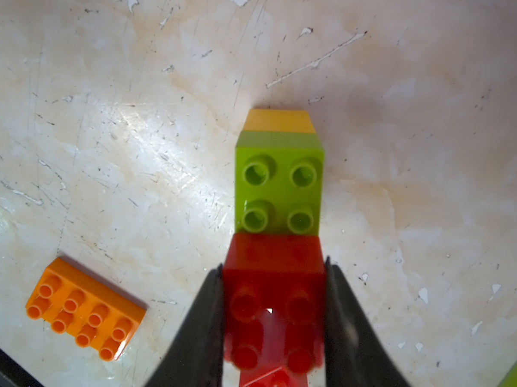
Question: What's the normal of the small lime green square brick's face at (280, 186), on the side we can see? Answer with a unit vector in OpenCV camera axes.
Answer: (-0.05, 0.31, -0.95)

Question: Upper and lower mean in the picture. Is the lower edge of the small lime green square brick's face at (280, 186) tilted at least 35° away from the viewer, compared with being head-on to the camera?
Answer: Nope.

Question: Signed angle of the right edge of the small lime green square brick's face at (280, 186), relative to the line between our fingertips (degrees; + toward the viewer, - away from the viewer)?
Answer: 0

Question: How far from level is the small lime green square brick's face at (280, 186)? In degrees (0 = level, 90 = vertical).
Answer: 6°.

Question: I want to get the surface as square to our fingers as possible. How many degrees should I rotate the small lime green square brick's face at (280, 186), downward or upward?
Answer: Turn it down by 22°.

